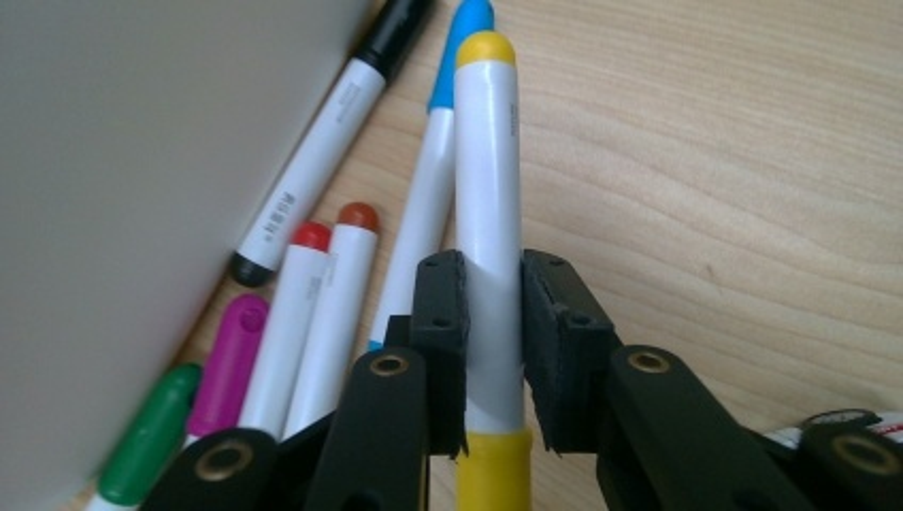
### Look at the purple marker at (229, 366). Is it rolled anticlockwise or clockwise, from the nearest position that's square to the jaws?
clockwise

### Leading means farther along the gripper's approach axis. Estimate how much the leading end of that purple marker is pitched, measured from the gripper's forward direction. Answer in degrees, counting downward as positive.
-62

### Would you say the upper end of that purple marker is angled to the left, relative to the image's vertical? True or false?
false

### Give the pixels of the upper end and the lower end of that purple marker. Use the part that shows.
(253, 294) and (203, 446)

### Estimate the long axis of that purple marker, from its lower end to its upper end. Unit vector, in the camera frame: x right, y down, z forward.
[0.25, -0.95, 0.18]

